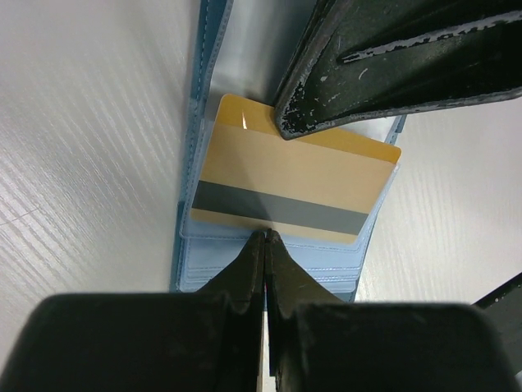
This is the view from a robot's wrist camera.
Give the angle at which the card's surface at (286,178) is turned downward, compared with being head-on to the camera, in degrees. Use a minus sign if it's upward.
29
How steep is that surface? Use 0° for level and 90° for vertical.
9 degrees
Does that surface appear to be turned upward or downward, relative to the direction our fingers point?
upward
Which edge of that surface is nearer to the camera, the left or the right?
the left edge
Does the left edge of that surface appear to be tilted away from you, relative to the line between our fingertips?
no
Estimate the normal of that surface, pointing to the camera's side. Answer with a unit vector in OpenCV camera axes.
(0.27, 0.50, -0.82)
